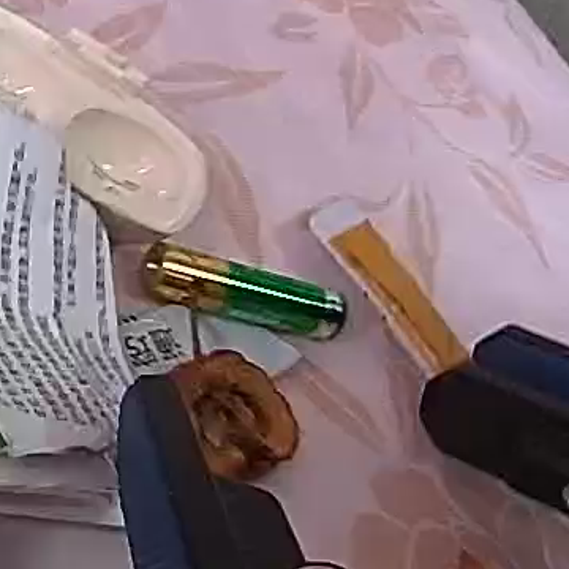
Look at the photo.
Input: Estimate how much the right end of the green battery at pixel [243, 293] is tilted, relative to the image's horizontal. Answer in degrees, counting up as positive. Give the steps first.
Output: Ends: right [345, 321]; left [140, 265]
Result: -15
